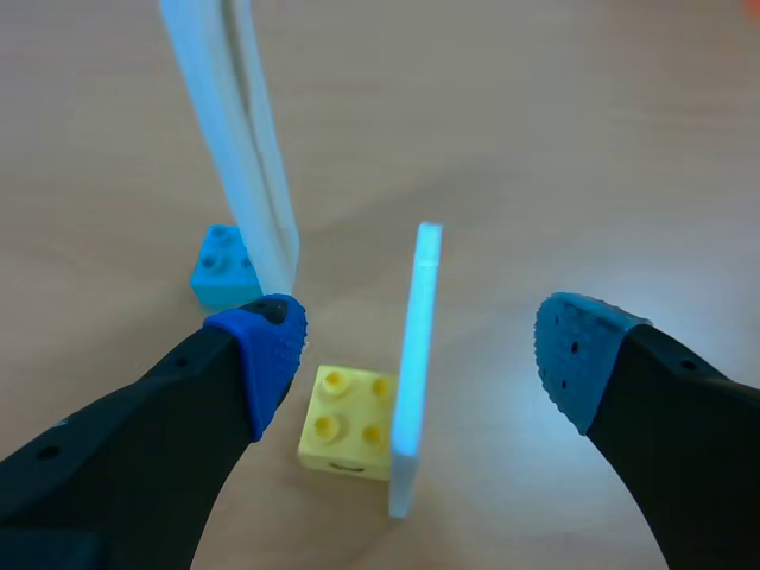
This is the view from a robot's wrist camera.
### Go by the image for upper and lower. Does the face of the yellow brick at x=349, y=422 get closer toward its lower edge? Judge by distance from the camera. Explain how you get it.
Normal (right, down, forward): x=-0.02, y=-0.53, z=-0.85
Result: yes

